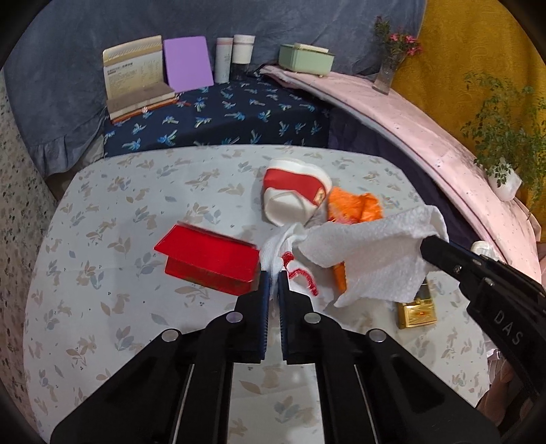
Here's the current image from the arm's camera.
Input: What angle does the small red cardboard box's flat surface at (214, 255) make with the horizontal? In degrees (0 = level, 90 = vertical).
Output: 14°
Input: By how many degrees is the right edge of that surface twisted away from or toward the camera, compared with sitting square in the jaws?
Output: 9° away from the camera
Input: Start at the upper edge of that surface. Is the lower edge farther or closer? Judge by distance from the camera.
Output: closer
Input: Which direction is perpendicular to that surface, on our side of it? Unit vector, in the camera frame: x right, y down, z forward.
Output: x=0.16, y=-0.78, z=-0.61
